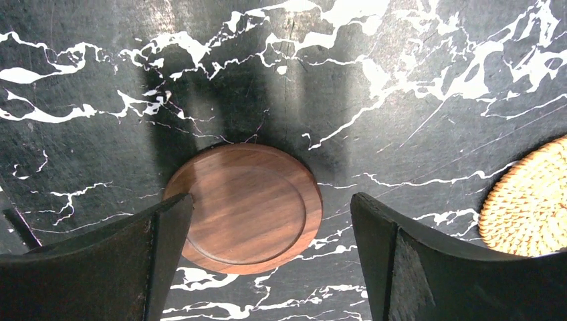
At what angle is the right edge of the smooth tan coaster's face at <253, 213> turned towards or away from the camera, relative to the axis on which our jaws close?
3 degrees away
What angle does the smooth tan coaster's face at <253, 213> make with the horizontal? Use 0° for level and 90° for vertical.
6 degrees
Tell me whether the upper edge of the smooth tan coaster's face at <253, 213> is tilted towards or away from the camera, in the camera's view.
towards
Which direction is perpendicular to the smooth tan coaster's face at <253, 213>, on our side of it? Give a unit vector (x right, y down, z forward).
(0.06, 0.41, -0.91)
